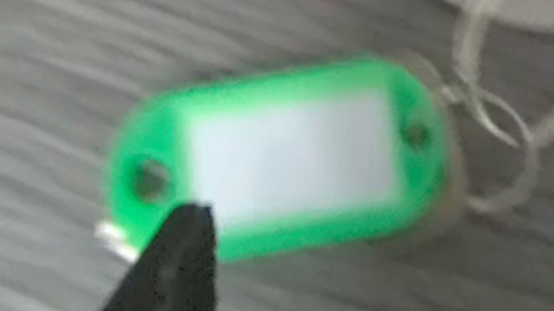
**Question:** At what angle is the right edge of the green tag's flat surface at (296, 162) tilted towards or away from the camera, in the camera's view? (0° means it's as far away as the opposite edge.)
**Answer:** 5 deg towards

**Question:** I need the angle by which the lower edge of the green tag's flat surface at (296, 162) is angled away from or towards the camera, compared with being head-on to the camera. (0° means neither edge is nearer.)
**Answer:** 9 deg away

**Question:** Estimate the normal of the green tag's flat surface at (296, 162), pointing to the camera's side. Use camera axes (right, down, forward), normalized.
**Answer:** (-0.12, 0.15, -0.98)

